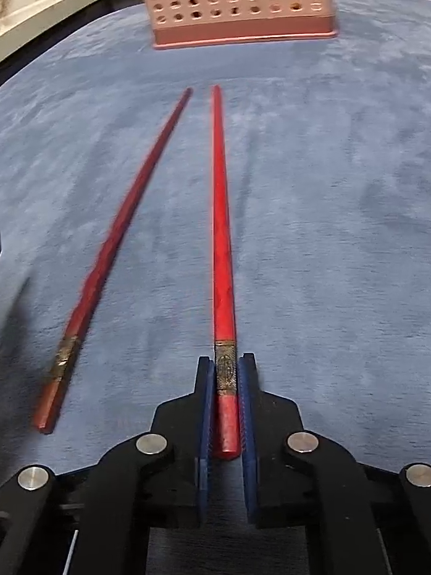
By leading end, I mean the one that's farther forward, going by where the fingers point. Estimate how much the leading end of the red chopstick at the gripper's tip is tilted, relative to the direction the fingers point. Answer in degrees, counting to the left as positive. 2
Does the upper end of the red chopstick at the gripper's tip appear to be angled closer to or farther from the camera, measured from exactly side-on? farther from the camera
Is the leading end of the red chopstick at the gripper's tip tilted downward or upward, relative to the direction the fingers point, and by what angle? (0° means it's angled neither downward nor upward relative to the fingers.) 37 degrees upward
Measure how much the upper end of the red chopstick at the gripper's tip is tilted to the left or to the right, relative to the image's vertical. 2 degrees to the left
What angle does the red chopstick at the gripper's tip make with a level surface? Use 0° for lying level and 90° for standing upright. 2 degrees
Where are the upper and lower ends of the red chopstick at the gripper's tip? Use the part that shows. (217,85) and (229,459)
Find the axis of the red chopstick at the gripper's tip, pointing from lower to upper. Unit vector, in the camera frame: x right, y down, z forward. [-0.01, -0.80, 0.60]
